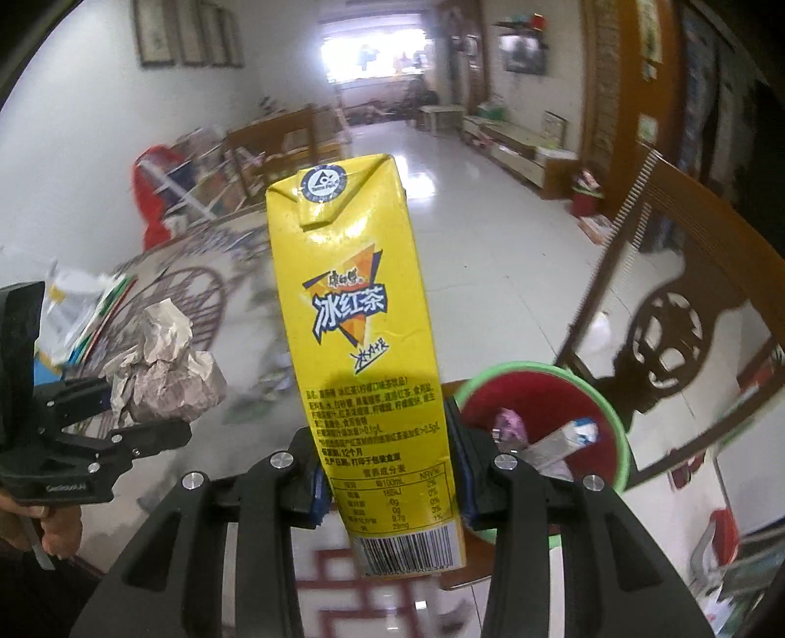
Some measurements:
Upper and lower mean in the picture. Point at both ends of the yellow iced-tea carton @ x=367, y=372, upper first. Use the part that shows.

x=330, y=160 and x=416, y=579

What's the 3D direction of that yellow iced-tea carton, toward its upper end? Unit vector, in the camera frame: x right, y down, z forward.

[-0.19, -0.98, 0.00]

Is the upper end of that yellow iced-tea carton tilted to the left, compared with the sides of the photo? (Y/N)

Y

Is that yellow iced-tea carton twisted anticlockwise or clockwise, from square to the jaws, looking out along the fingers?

Anticlockwise.

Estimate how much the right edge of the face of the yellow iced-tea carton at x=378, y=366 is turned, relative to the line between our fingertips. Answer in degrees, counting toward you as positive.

-1

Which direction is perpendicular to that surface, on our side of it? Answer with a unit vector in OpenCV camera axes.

[0.01, 0.00, -1.00]

